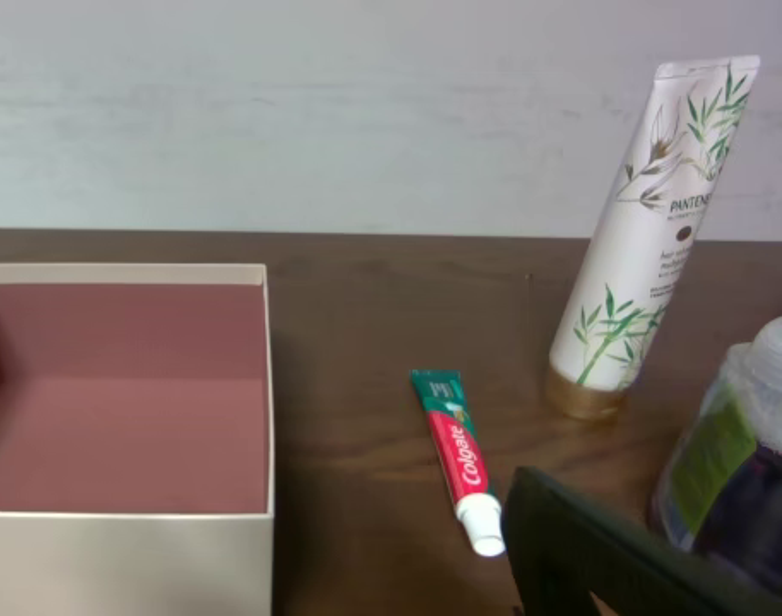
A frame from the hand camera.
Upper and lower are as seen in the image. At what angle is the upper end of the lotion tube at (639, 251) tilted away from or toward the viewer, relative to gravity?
Away from the viewer by 1 deg.
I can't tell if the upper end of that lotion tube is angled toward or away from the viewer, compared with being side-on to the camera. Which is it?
Toward the viewer.
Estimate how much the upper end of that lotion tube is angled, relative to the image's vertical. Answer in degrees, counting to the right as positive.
22
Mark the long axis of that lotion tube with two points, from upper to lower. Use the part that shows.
(717, 54) and (573, 418)
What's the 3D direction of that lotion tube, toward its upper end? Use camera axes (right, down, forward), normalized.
(0.13, -0.86, -0.49)
